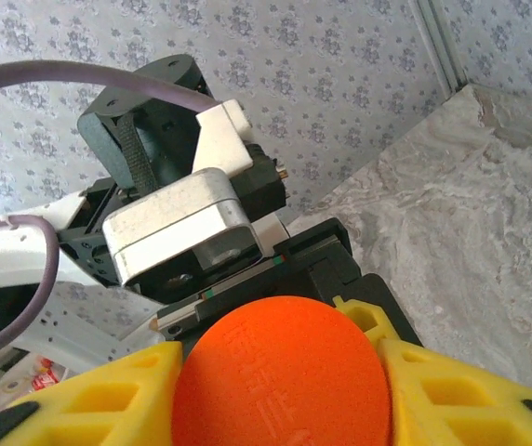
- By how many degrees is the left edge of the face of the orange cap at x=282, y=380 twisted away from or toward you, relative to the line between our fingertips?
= 7° away
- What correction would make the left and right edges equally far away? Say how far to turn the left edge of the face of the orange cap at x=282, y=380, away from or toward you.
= Turn it 7° toward me
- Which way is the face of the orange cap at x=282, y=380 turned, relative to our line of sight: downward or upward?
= Up
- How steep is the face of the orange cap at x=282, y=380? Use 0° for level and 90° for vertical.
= 29°
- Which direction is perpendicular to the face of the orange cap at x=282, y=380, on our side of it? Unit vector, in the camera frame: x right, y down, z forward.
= x=-0.16, y=-0.57, z=-0.80
